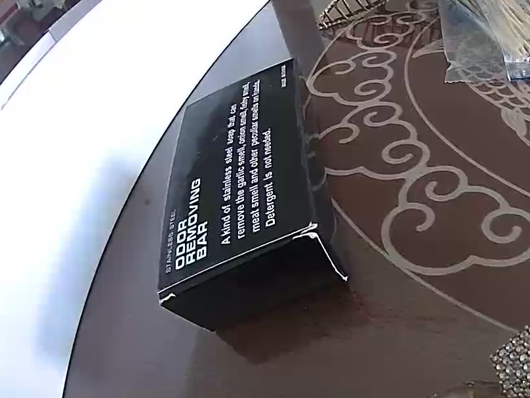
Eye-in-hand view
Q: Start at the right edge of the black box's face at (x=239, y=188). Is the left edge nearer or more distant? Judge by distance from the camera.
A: more distant
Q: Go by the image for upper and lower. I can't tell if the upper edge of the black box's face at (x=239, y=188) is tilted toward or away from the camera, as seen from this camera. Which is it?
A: away from the camera
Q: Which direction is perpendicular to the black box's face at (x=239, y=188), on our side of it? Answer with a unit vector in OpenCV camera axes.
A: [-0.43, -0.60, -0.67]
